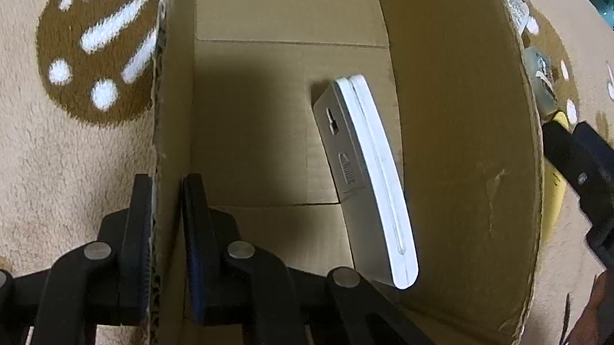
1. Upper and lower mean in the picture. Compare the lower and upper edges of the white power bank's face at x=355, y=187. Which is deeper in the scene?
The lower edge
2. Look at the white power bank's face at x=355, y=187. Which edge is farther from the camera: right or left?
The left edge
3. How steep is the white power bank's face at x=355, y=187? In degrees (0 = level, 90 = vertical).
87 degrees
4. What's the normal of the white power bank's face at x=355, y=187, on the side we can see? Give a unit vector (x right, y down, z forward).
[-0.91, 0.28, -0.32]
